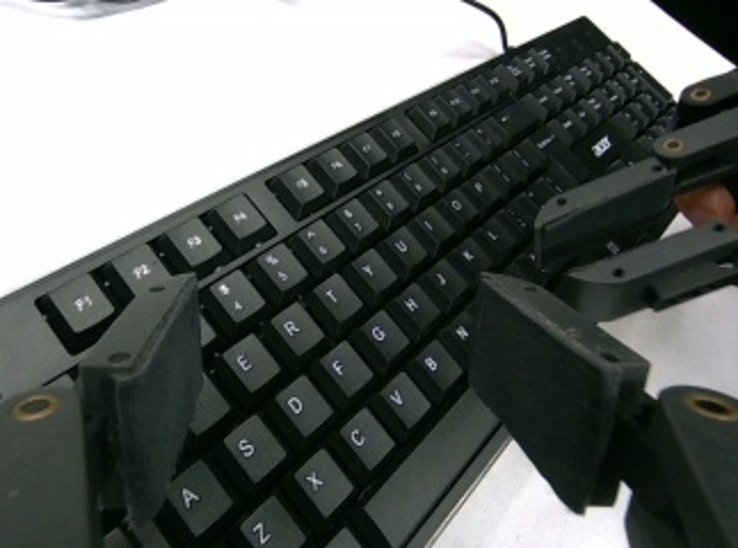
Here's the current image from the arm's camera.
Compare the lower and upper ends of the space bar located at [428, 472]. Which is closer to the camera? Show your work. Ends: upper [487, 405]; lower [366, 542]
Axis, lower to upper (right, down, forward): (0.63, -0.45, 0.63)
Result: The lower end.
